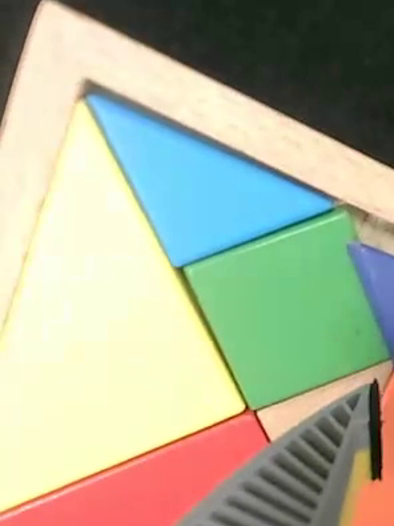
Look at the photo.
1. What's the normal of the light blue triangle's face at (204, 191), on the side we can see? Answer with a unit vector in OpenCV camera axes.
(-0.13, 0.24, -0.96)
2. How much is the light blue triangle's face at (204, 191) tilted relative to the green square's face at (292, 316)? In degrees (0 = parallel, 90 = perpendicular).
0°
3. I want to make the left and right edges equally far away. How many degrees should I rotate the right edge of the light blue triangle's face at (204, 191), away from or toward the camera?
turn it away from the camera by 7°
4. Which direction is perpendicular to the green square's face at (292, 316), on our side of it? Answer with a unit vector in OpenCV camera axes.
(-0.13, 0.24, -0.96)
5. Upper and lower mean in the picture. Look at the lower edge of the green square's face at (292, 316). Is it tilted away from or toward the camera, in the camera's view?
away from the camera
